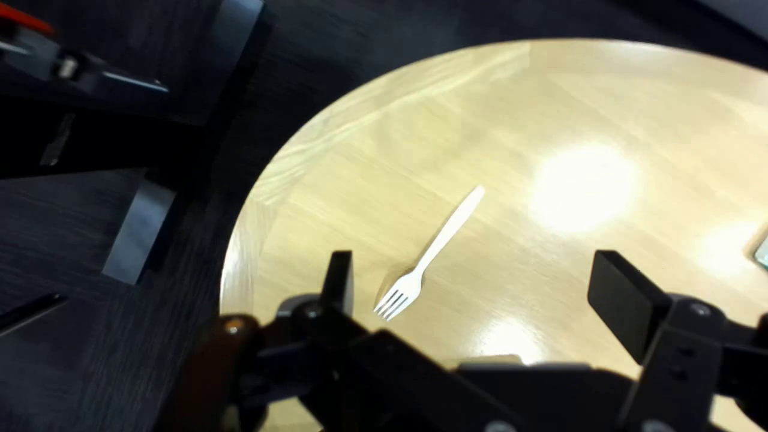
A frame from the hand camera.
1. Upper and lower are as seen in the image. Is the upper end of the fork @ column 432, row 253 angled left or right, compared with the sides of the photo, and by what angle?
37° right
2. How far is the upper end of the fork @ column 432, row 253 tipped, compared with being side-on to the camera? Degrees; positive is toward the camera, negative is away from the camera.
-3
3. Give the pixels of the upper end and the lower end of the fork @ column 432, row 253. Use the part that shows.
column 481, row 187 and column 382, row 319
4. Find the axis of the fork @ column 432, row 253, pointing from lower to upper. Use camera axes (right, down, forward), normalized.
x=0.60, y=-0.80, z=0.05
